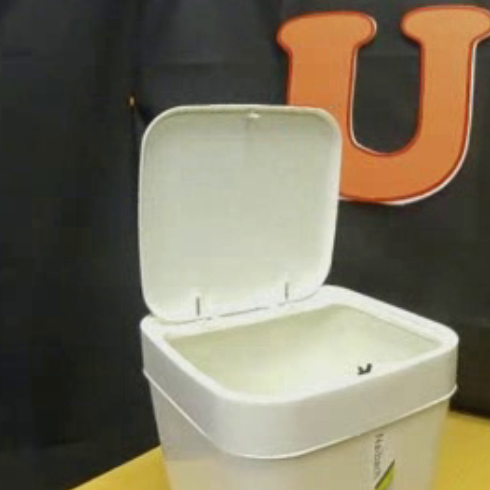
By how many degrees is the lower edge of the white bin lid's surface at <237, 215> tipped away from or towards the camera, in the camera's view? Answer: Away by 12 degrees
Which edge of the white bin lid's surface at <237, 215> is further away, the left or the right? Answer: Right
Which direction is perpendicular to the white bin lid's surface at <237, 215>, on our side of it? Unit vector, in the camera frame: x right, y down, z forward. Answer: (0.50, 0.22, -0.84)
